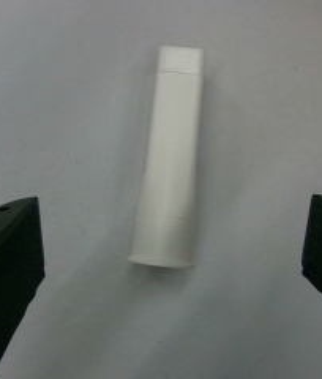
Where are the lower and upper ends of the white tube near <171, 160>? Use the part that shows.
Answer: <159, 266> and <183, 47>
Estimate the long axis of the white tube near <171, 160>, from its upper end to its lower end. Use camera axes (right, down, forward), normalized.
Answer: (-0.11, 0.98, -0.17)
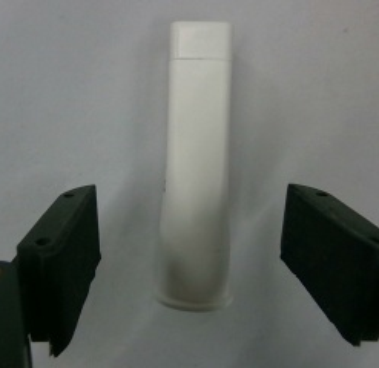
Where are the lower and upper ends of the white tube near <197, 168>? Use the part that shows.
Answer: <191, 309> and <203, 21>
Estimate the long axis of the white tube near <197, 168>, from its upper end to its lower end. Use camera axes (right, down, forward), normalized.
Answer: (-0.04, 1.00, 0.01)
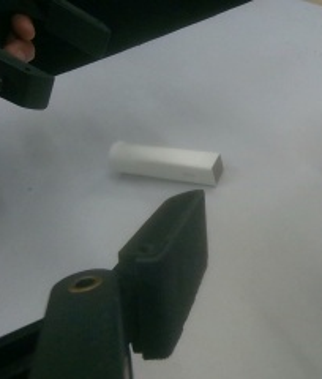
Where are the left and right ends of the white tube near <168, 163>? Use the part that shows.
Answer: <109, 156> and <222, 171>
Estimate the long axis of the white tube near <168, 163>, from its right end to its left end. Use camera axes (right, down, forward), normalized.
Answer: (-0.87, -0.14, 0.47)
